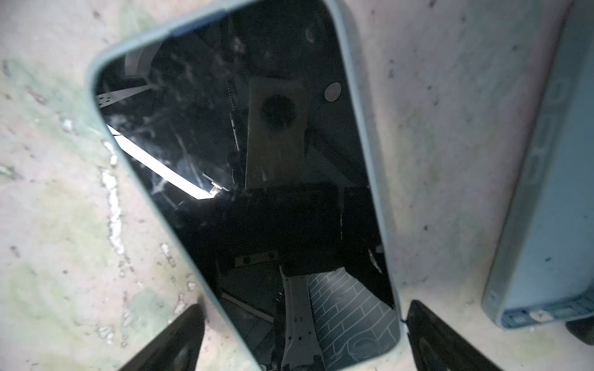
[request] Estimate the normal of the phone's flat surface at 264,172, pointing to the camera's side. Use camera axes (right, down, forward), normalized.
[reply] [0.10, 0.30, -0.95]
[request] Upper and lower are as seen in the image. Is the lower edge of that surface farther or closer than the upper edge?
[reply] farther
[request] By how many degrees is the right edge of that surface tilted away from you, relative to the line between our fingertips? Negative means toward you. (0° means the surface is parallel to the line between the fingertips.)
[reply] 6
